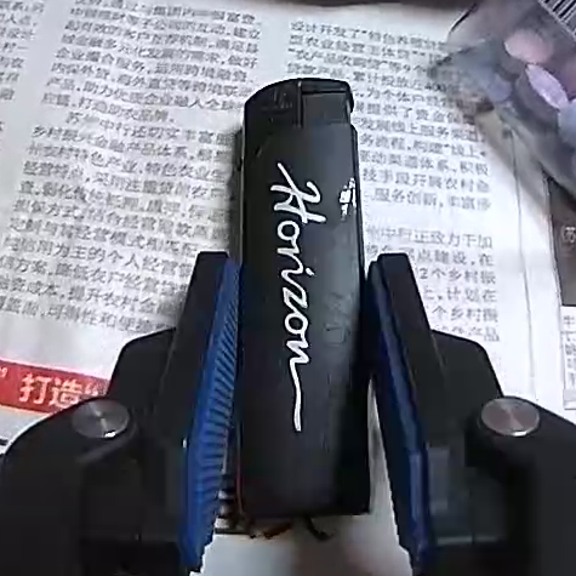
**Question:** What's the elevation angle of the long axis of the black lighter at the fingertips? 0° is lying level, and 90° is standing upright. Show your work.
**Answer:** Ends: lower (306, 521); upper (299, 78)
Axis, upper to lower (right, down, forward): [0.01, 0.97, -0.25]
Up: [0.09, -0.34, -0.94]
Result: 5 deg

